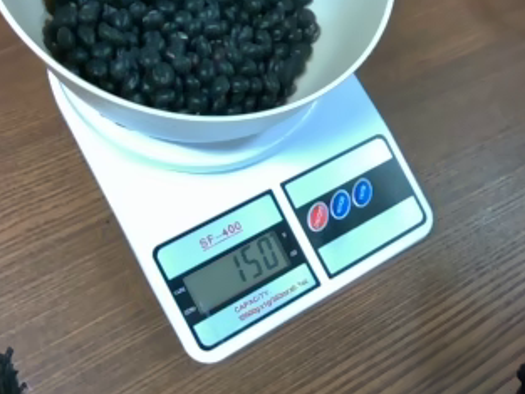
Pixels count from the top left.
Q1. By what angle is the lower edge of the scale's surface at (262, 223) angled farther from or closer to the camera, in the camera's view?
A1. 8 degrees closer

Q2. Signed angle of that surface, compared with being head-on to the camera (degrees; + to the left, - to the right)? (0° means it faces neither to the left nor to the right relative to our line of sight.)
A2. -14

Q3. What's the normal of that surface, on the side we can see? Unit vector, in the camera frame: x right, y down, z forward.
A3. [0.23, -0.18, -0.96]

